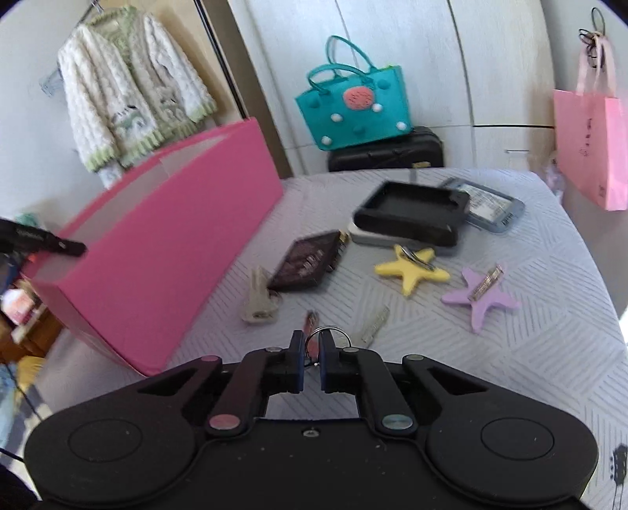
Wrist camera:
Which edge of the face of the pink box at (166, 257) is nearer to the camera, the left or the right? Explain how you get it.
Normal (right, down, forward): [0.92, 0.01, -0.40]
Result: Left.
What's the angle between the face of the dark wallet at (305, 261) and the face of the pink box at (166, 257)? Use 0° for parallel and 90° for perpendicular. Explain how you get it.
Normal (right, down, forward): [-0.43, -0.73, -0.53]
Other normal: [0.92, 0.01, -0.40]
Result: 79 deg.
